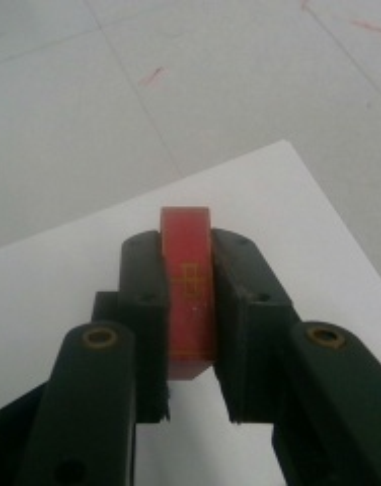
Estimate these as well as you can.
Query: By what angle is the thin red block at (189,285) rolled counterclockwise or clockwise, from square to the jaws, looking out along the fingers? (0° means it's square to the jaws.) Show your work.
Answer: Ends: upper (185,206); lower (194,367)
Axis, lower to upper (right, down, forward): (-0.05, -0.90, 0.44)
Fingers: (-0.10, -0.31, 0.95)
Result: counterclockwise by 1 deg
